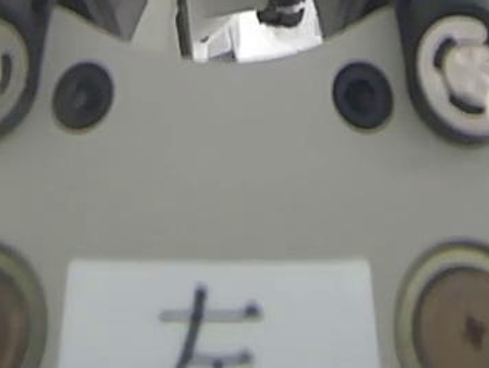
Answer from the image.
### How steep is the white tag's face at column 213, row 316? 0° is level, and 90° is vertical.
89°

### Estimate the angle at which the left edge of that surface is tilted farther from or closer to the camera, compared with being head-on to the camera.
0°

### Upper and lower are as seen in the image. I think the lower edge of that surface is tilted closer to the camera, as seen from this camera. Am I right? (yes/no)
yes

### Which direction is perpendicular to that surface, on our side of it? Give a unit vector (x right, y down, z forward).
x=0.03, y=-0.30, z=-0.95

